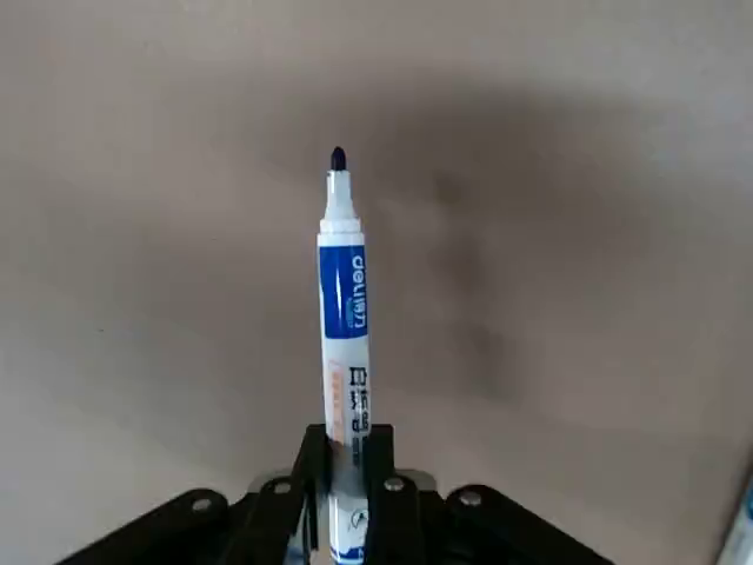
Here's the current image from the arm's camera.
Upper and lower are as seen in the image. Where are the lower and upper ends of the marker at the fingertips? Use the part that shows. (350, 564) and (339, 147)
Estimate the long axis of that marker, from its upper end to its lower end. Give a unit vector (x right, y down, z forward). x=0.02, y=1.00, z=0.04
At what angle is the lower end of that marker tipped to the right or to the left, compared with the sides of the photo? Right by 2 degrees.
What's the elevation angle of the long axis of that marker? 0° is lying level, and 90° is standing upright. 15 degrees.
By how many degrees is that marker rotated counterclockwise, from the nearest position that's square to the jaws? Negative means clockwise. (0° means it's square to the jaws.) 1
